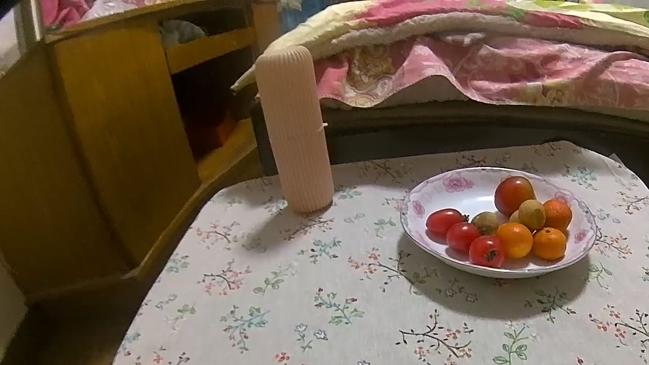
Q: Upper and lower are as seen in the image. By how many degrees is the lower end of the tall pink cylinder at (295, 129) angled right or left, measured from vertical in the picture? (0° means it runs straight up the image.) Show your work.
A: Ends: lower (311, 213); upper (281, 45)
Result: Right by 10°
